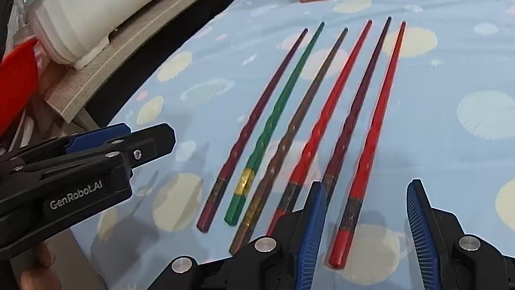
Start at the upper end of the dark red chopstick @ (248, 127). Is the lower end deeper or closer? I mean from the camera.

closer

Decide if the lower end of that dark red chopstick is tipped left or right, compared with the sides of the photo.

left

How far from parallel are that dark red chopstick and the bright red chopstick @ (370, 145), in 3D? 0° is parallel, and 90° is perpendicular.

4 degrees

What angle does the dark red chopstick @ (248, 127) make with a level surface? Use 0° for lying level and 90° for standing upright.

0 degrees

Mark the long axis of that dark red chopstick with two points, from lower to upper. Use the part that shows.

(200, 231) and (306, 28)

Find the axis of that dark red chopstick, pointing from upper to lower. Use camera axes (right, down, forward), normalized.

[-0.38, 0.78, -0.50]

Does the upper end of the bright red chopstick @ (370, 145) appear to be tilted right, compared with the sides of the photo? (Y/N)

Y

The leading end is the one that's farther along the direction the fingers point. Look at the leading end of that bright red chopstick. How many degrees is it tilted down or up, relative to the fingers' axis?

33 degrees up

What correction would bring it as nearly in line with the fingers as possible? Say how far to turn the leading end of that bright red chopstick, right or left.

turn it 16 degrees left

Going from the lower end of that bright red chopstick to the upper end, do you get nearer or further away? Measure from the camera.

further away

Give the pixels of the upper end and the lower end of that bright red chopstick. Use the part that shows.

(404, 21) and (335, 268)

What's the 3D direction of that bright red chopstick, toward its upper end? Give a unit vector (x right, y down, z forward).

[0.44, -0.77, 0.46]

